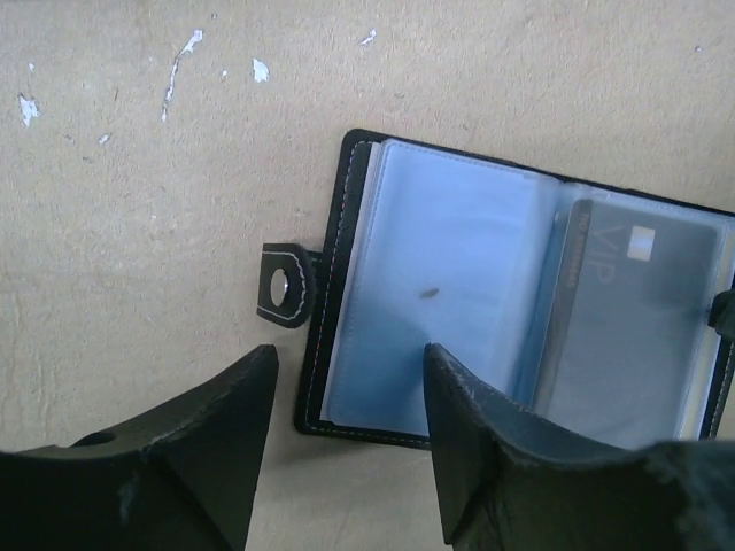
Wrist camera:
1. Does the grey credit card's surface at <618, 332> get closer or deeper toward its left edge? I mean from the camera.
Closer.
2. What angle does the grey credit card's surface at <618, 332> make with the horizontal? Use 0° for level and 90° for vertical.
0°.
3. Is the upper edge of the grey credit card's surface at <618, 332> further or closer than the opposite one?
Closer.
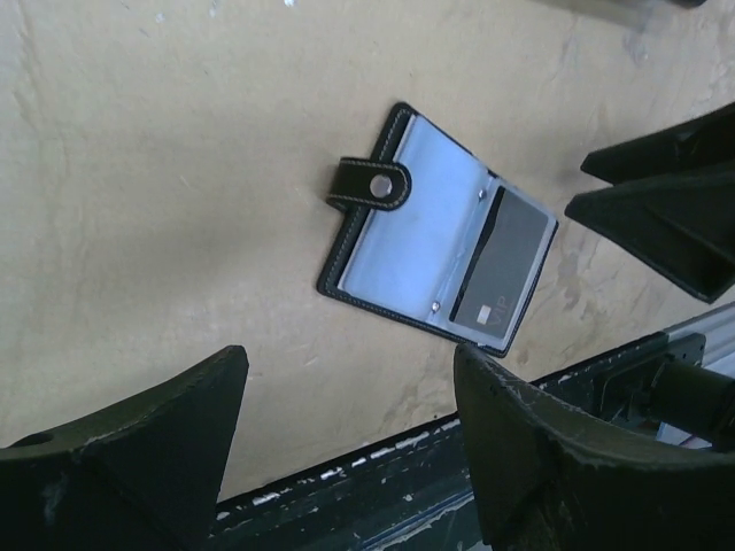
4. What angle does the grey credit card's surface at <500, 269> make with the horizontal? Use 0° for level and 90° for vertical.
1°.
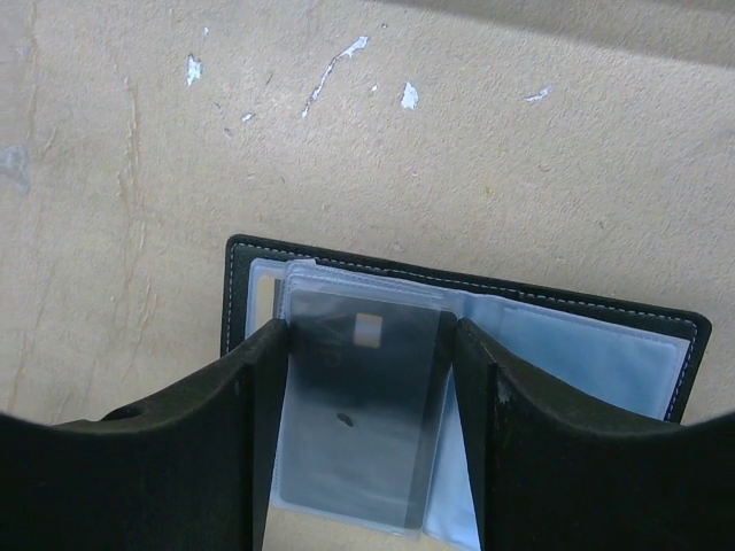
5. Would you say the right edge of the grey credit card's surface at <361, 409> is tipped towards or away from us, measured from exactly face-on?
Towards.
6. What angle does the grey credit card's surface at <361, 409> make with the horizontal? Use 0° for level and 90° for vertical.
4°.
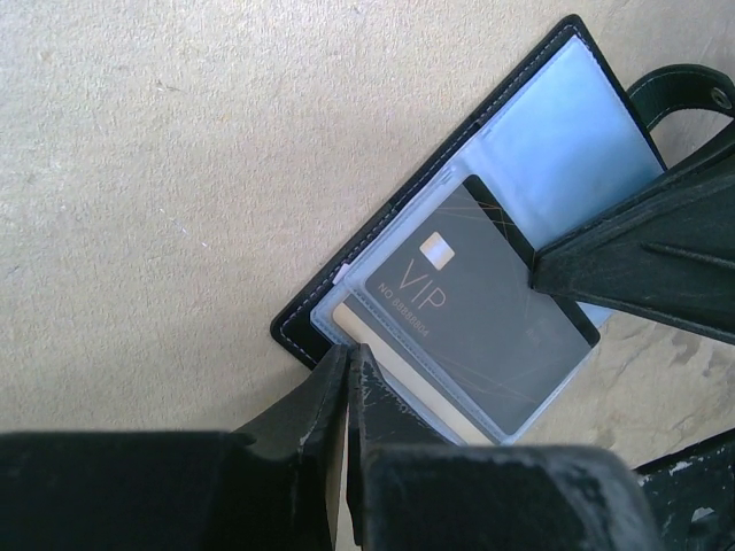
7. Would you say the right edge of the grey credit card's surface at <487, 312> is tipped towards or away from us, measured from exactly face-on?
Away.
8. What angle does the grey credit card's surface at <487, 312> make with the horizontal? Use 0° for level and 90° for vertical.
3°.
